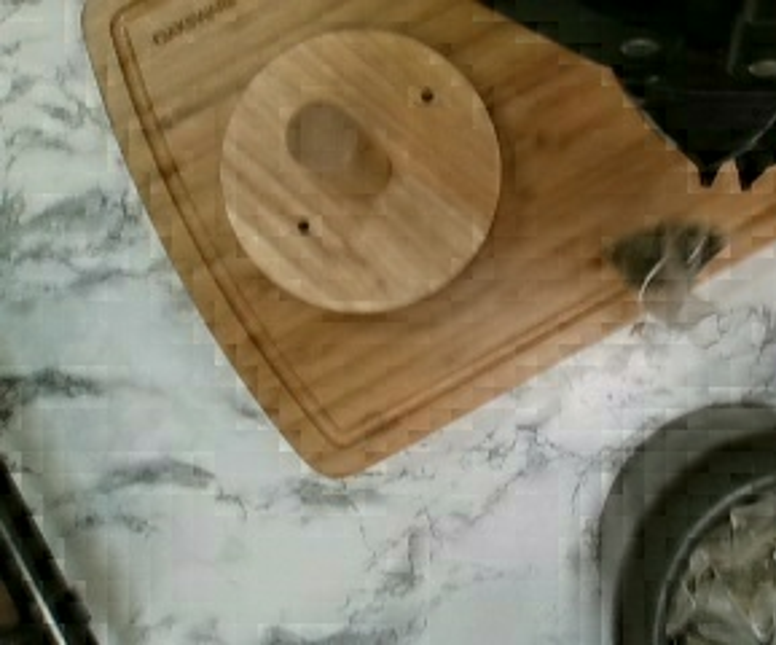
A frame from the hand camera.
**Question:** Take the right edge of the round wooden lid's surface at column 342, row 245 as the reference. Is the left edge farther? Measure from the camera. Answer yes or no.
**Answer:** yes

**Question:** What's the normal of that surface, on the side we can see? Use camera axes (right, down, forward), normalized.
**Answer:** (-0.21, -0.04, -0.98)

